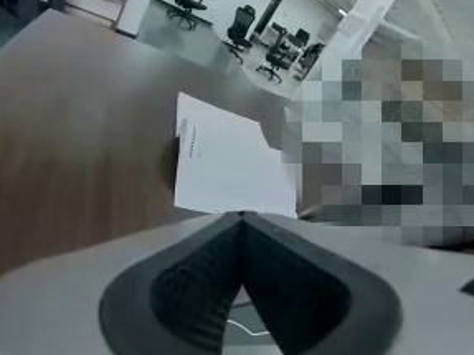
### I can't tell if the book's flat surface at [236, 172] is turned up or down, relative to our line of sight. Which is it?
up

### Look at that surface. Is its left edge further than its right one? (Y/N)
N

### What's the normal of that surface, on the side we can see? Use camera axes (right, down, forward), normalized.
x=0.53, y=-0.25, z=-0.81

